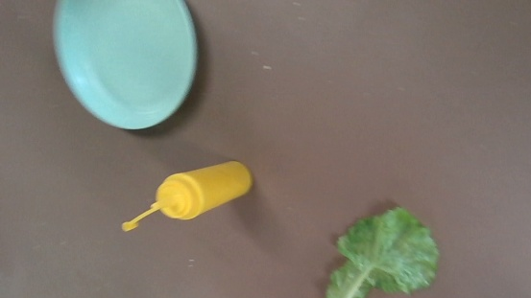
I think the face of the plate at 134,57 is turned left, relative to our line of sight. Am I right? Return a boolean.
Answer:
True
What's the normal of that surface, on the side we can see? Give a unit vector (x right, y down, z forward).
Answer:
(-0.35, 0.07, -0.93)
